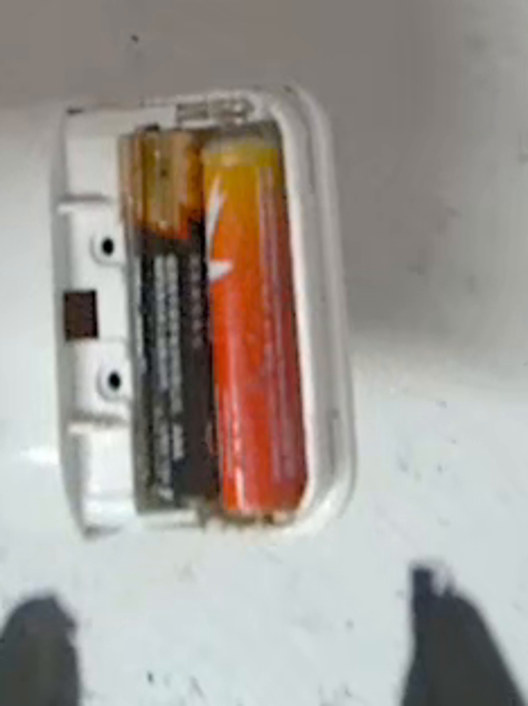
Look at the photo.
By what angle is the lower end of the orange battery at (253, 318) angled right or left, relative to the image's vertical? right by 3 degrees
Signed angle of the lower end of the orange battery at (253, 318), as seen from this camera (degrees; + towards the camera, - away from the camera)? -5
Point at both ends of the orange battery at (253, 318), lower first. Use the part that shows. (264, 518) and (243, 131)
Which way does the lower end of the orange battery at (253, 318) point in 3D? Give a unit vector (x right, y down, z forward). [0.06, 0.99, 0.10]
